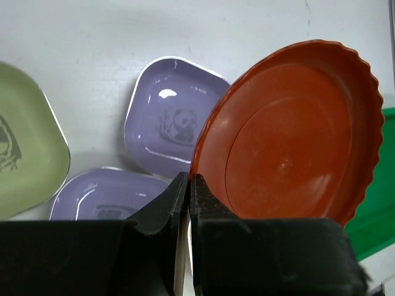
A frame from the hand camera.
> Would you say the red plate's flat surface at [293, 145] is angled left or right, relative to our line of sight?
Right.
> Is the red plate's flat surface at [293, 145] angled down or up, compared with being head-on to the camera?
Down.
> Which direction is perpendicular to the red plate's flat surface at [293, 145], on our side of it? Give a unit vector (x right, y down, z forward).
(0.34, 0.26, -0.91)
